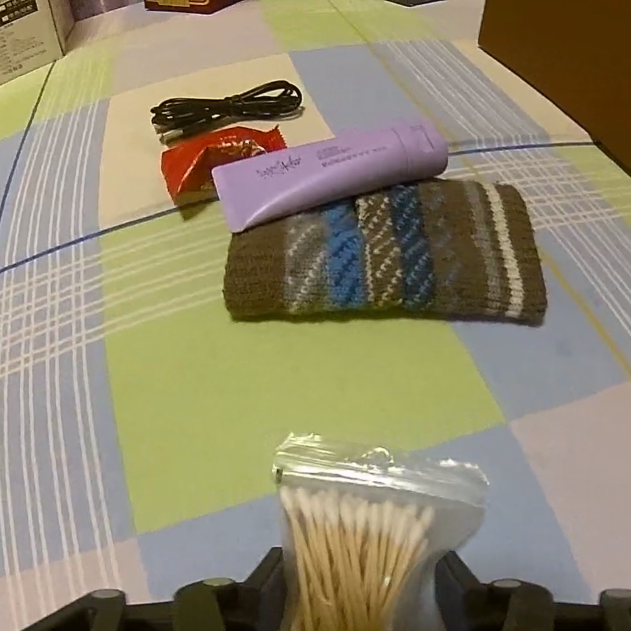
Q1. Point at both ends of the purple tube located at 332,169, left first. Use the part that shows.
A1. 220,204 and 446,143

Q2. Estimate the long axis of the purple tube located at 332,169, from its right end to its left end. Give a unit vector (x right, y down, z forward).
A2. (-0.94, 0.32, -0.07)

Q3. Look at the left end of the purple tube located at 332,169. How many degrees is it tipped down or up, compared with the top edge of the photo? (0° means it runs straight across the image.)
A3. Down by 15 degrees

